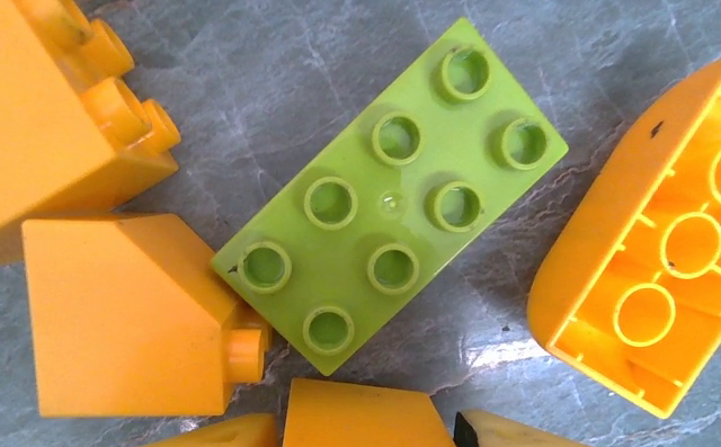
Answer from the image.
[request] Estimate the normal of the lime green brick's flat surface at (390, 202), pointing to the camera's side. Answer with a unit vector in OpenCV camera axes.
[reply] x=0.09, y=0.06, z=-0.99
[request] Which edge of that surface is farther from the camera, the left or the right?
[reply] right
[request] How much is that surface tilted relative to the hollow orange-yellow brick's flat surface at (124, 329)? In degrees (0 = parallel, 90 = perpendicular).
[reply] 3°
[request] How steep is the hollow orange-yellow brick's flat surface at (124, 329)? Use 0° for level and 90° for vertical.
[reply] 3°
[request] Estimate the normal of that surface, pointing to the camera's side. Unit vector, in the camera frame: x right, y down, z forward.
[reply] x=0.14, y=0.04, z=-0.99
